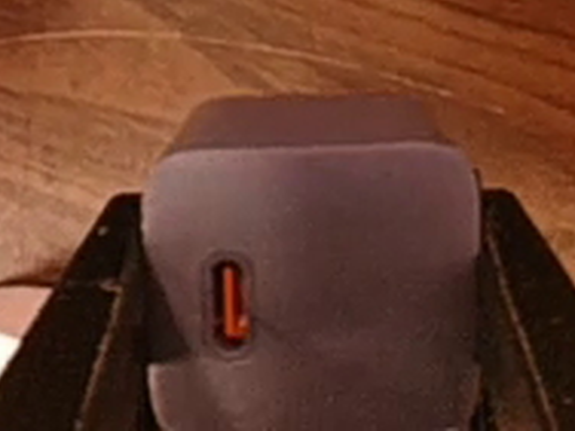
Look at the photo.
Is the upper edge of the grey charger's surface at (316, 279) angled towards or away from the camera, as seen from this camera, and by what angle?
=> 19° towards the camera
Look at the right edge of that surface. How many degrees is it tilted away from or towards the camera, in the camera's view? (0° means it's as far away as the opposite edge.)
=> 0°
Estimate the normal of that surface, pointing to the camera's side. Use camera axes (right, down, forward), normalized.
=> [-0.03, 0.27, -0.96]
